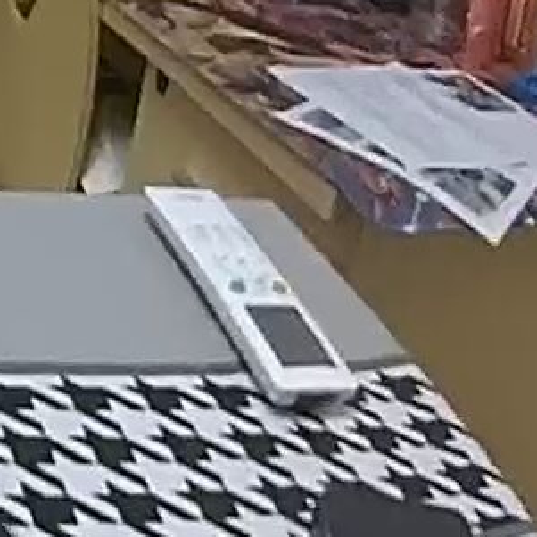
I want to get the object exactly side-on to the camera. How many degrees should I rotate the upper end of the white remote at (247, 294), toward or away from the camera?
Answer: turn it 49 degrees toward the camera
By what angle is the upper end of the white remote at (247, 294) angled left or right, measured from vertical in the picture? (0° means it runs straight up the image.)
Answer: 35 degrees left
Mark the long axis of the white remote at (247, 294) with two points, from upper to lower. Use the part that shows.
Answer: (159, 175) and (328, 416)
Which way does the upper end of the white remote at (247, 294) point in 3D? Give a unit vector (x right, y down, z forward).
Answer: x=-0.44, y=-0.51, z=0.74
